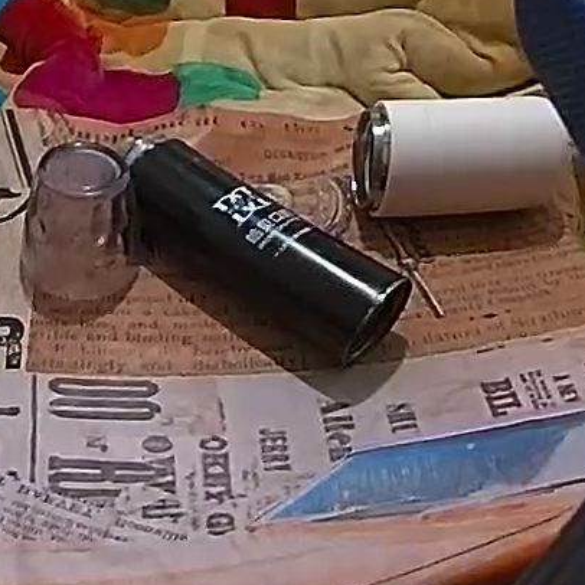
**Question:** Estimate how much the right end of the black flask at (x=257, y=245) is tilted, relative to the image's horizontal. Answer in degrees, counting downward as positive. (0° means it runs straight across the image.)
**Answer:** 32

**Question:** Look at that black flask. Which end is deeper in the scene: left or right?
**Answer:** Left

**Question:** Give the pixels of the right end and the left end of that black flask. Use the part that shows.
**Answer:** (x=394, y=326) and (x=124, y=156)

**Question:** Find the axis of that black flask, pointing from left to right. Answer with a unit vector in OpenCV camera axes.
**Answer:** (0.77, 0.54, -0.35)

